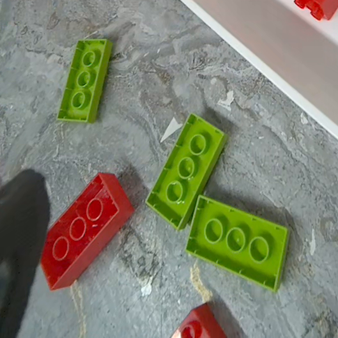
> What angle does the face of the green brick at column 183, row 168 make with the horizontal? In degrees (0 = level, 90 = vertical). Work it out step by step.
Normal (right, down, forward): (-0.45, -0.10, -0.89)
Up: (-0.49, -0.09, -0.87)
Result: 3 degrees
